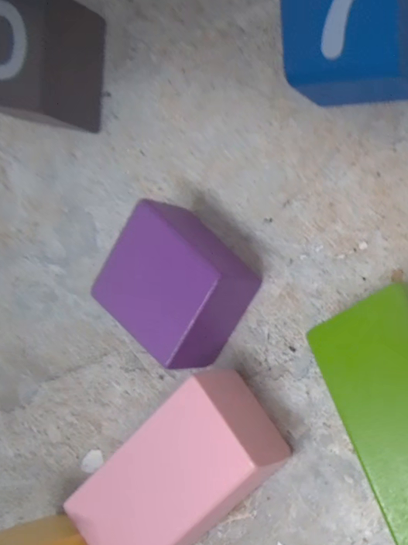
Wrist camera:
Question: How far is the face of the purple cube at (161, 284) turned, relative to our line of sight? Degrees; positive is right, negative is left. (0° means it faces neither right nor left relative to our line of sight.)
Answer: -48

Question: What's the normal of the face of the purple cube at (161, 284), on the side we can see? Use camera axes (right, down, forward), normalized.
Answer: (-0.71, -0.01, -0.70)

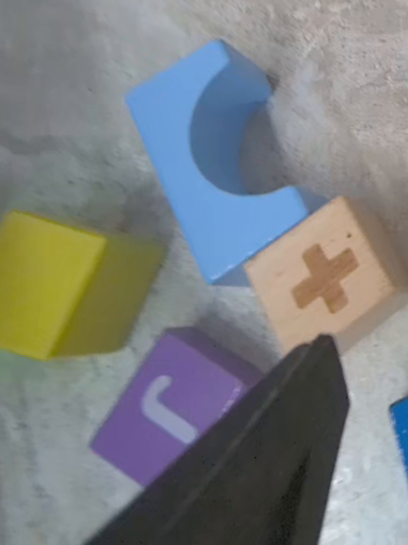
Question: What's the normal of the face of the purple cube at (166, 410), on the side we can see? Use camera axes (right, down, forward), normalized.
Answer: (-0.48, -0.05, -0.87)

